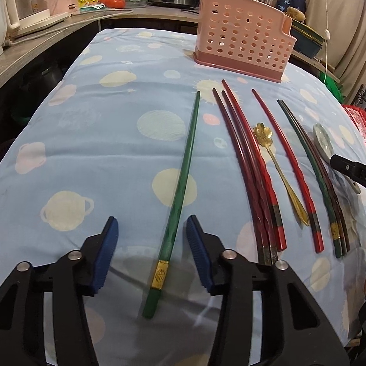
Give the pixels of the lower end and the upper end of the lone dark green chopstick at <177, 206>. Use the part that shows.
<146, 318> and <198, 91>
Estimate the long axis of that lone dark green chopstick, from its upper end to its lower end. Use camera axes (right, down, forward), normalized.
(-0.17, 0.83, -0.53)
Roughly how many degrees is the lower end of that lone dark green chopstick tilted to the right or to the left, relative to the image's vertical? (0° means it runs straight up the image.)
Left by 13°
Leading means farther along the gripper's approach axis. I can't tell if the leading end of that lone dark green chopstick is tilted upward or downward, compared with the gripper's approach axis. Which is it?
Up
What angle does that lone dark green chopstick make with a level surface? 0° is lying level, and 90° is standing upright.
1°
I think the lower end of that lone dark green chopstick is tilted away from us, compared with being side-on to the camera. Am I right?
No
